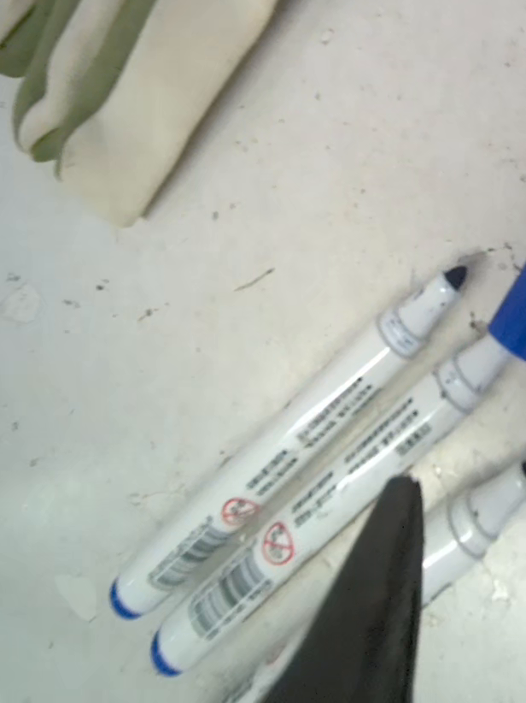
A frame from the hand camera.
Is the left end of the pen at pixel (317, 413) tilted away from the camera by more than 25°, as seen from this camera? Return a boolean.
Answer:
True
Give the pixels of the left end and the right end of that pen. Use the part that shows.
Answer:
(115, 611) and (465, 267)
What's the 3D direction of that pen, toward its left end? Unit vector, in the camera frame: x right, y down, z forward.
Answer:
x=-0.60, y=0.59, z=0.54
